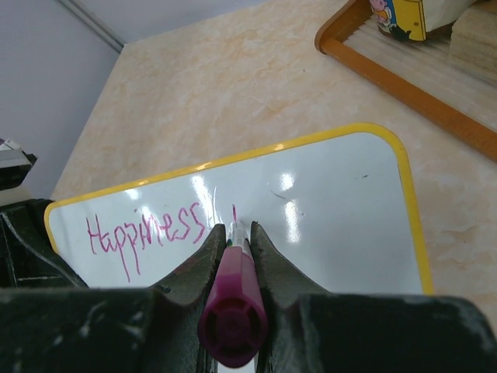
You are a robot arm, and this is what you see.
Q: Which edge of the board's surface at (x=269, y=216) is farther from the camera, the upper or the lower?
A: Lower.
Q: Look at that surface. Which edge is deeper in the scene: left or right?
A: Left.
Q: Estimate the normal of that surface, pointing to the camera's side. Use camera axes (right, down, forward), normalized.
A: [-0.43, 0.19, -0.88]
